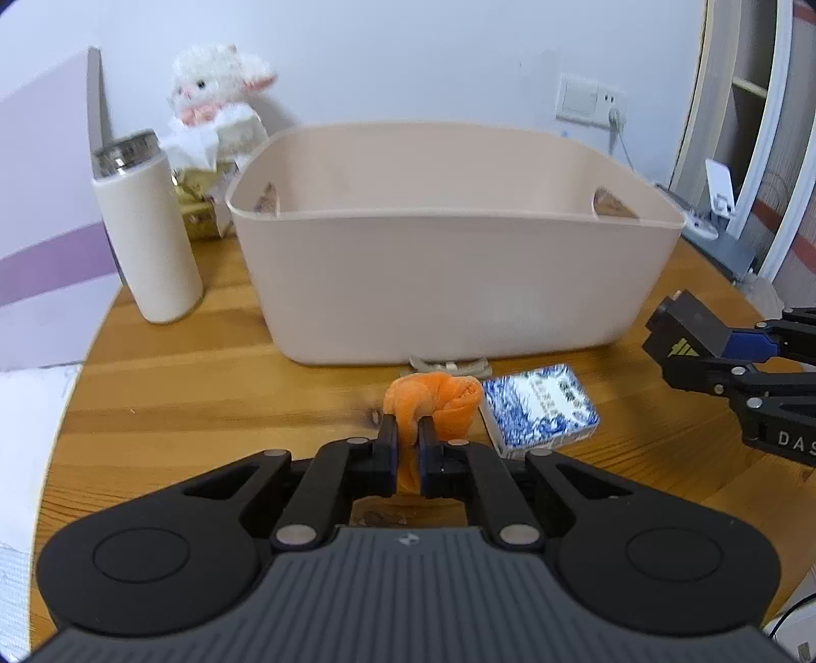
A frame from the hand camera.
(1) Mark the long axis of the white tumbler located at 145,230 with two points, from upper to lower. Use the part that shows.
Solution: 123,138 and 176,319
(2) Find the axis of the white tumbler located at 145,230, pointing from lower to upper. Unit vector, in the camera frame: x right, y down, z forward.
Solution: [0.06, -0.73, -0.68]
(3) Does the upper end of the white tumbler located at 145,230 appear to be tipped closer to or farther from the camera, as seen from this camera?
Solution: closer
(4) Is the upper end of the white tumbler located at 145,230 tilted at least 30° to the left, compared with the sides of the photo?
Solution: no
